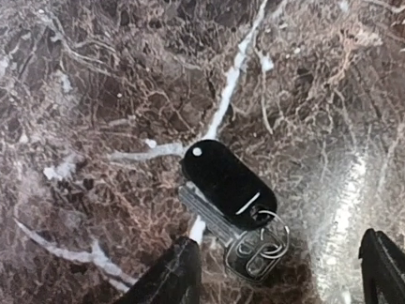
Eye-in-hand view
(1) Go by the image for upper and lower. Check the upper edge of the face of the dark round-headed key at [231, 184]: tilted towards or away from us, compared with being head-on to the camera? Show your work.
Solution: Normal (right, down, forward): (-0.13, -0.29, -0.95)
Result: away
